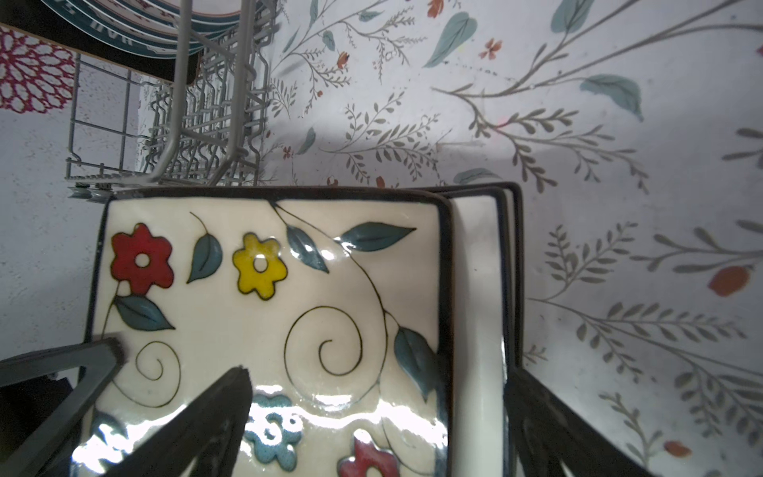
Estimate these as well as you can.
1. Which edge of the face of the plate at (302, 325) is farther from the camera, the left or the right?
The left edge.
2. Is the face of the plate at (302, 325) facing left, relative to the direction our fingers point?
Yes.
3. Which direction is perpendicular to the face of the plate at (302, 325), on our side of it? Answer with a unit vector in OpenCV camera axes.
(-0.25, -0.04, -0.97)
